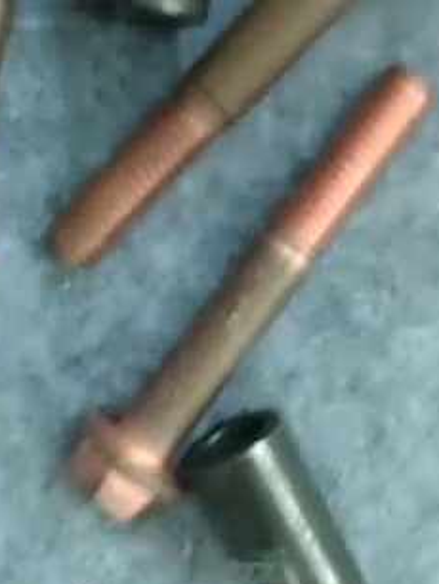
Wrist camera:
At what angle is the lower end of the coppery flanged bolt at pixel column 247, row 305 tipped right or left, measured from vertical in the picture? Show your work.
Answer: Ends: lower column 95, row 504; upper column 420, row 77
Result: Left by 37 degrees.
